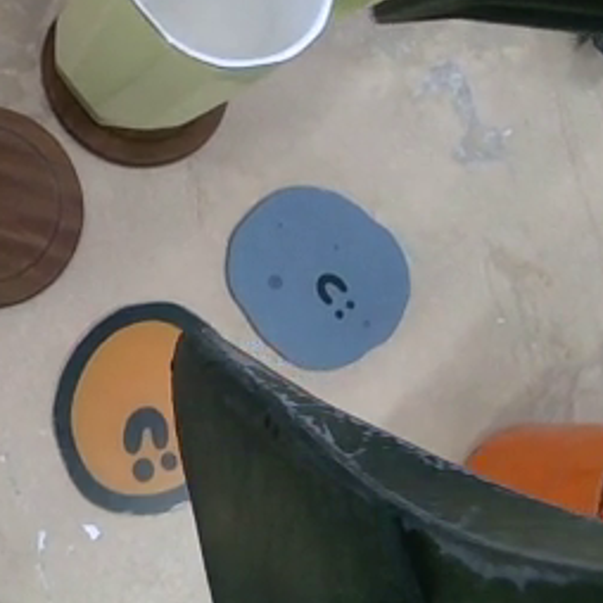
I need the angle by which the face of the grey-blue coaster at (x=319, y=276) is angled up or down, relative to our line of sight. 9° up.
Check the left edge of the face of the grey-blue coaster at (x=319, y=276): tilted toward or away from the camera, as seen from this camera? Toward the camera.
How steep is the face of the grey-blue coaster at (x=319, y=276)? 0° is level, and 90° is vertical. 0°.
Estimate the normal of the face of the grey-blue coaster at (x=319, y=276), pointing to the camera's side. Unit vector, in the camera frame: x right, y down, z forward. [0.50, -0.11, -0.86]
